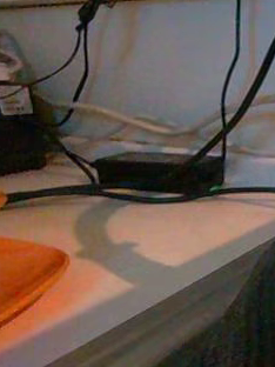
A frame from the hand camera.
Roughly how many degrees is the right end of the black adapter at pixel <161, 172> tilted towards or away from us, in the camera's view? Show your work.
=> Ends: right <223, 180>; left <93, 165>
Axis, left to right (right, down, forward): x=0.79, y=0.09, z=-0.61
Result: Towards by 36 deg.
